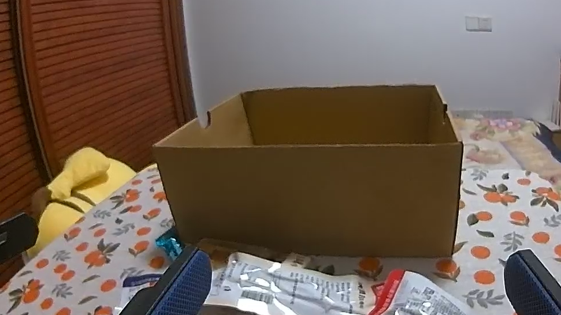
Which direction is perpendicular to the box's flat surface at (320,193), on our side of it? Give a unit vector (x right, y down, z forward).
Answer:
[-0.29, 0.44, -0.85]
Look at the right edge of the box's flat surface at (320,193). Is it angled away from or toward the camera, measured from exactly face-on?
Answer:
Toward the camera.
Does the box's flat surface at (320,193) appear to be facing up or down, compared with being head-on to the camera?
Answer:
Down.
